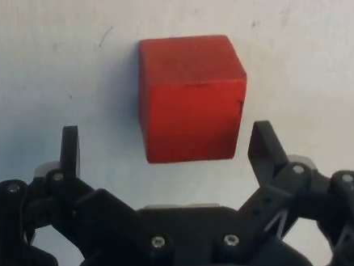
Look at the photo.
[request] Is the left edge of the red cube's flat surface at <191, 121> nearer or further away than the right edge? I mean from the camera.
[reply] Nearer
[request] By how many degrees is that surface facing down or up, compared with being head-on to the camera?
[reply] Down by 34 deg
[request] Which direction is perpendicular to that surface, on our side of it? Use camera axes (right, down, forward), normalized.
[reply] (0.13, 0.56, -0.82)
